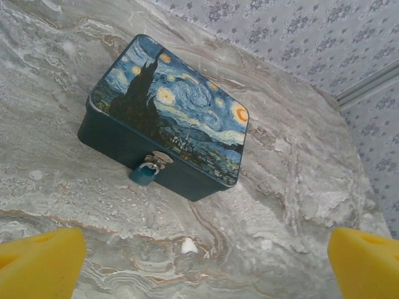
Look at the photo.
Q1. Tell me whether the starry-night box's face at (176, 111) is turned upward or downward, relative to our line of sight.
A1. Up.

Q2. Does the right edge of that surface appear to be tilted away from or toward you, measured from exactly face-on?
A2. Away.

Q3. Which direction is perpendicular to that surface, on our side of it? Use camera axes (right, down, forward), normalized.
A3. x=0.54, y=-0.39, z=-0.75

